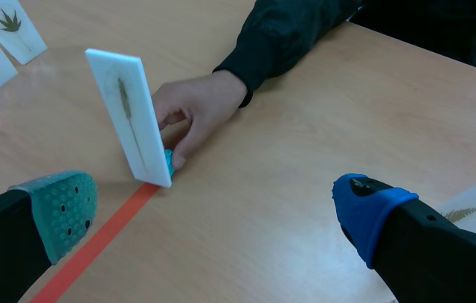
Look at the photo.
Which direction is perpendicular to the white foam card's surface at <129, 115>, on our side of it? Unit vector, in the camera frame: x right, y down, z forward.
x=-0.29, y=0.63, z=-0.72

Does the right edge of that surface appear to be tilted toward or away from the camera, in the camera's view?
Toward the camera

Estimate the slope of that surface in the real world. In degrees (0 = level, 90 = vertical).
78 degrees

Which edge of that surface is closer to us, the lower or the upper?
The upper edge

